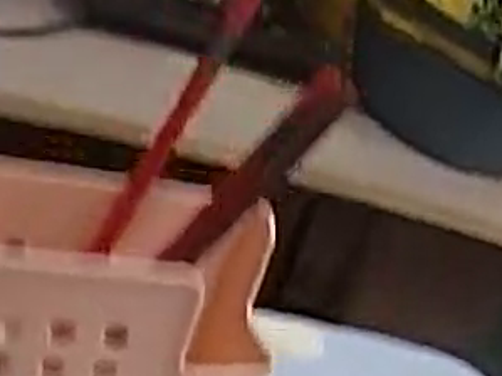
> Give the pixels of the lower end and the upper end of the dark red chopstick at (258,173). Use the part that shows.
(169,266) and (346,79)
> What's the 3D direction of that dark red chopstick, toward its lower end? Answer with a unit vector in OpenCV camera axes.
x=-0.69, y=0.71, z=0.11
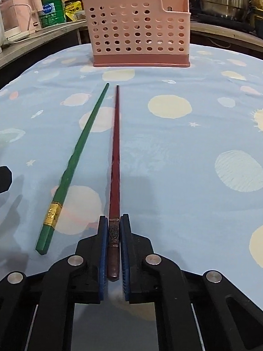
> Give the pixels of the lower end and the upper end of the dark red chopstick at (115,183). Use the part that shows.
(112,280) and (117,85)
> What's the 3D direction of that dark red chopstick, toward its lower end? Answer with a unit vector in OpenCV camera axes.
x=0.04, y=0.75, z=-0.66
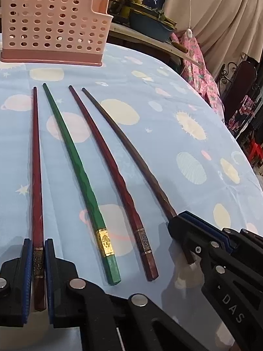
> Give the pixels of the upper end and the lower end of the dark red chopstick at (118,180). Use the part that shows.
(69,85) and (153,280)
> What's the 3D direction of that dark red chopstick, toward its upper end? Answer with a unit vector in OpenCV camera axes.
x=-0.39, y=-0.81, z=0.44
